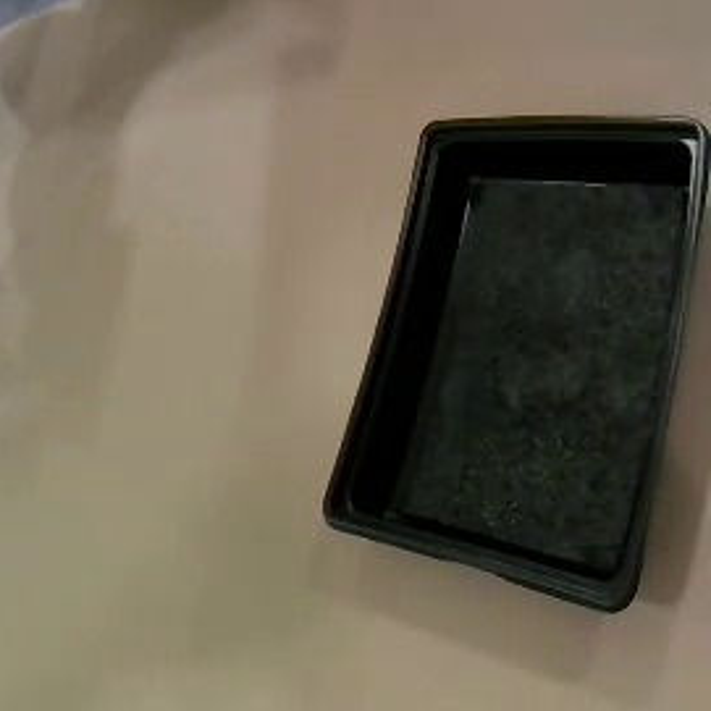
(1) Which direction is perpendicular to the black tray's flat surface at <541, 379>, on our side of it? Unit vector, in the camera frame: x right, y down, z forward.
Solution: [-0.54, -0.42, -0.73]
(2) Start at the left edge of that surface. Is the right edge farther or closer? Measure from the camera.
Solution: Closer.
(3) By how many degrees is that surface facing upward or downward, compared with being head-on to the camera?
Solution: 27° upward.
